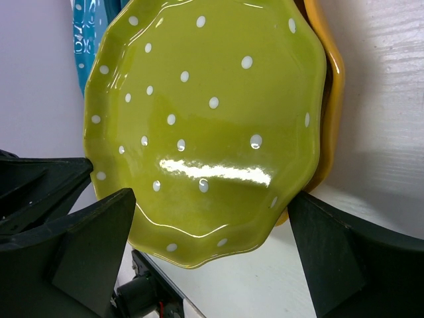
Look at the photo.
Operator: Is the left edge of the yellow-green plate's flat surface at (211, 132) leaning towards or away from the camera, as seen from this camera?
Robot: away
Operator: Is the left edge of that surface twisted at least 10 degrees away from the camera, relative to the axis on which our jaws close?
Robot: yes
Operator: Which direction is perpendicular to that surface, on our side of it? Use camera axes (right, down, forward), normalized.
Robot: (-0.57, 0.01, -0.82)
